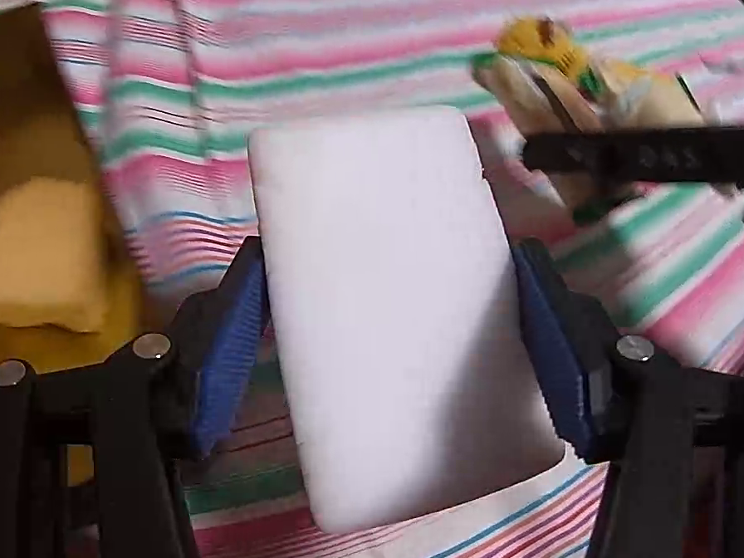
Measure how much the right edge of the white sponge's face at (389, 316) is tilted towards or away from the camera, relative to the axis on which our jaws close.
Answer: 6 degrees away
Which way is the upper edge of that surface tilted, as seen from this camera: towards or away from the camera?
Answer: away
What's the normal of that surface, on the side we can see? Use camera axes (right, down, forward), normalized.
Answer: (0.08, -0.26, -0.96)
